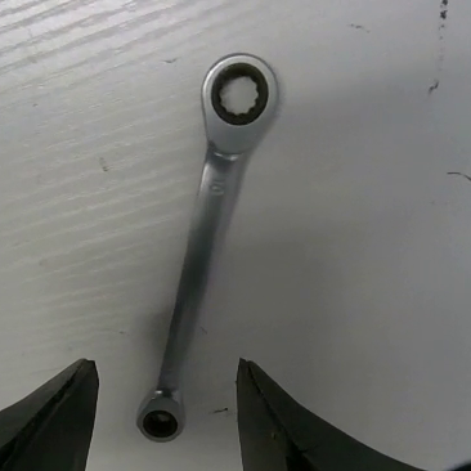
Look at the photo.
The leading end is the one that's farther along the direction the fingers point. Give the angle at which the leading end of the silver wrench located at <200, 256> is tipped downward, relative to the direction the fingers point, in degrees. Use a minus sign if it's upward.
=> -67
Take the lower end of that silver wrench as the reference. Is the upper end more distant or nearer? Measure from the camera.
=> nearer
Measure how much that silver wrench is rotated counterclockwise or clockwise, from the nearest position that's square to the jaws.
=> 14° CW
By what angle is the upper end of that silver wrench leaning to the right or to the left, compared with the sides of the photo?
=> 15° right
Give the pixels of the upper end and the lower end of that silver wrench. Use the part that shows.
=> <252, 55> and <153, 440>
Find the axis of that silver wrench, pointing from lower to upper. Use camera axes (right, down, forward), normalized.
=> [0.26, -0.92, -0.29]
